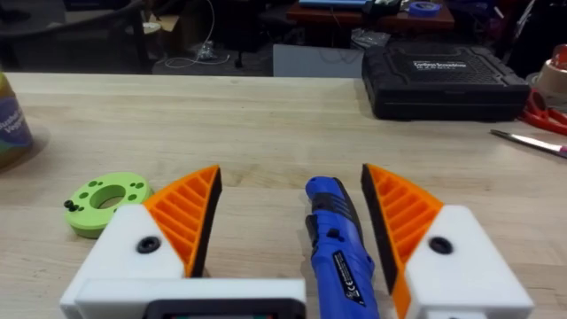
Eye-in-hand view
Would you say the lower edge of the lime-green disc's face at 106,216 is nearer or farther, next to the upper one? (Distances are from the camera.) nearer
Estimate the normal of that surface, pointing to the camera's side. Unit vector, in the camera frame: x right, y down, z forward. x=-0.02, y=-0.77, z=-0.64
